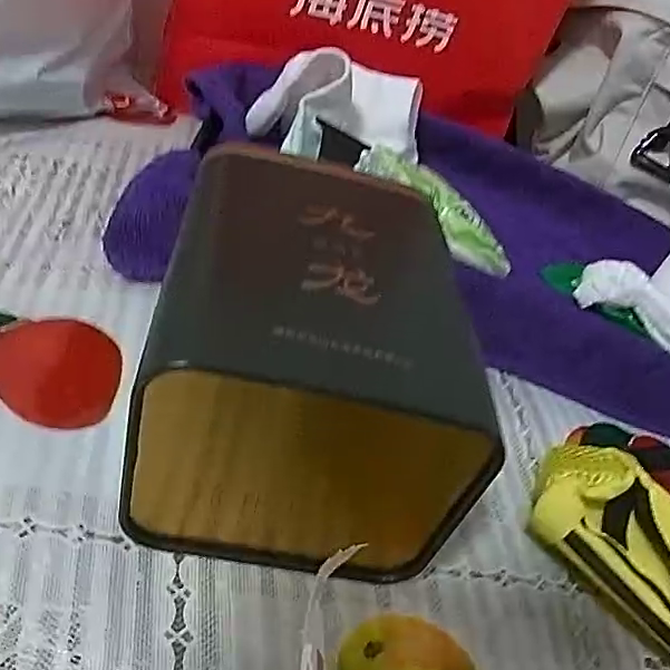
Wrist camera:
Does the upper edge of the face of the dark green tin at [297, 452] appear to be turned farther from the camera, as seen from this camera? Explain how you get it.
Normal (right, down, forward): x=0.02, y=0.60, z=-0.80
Result: No.
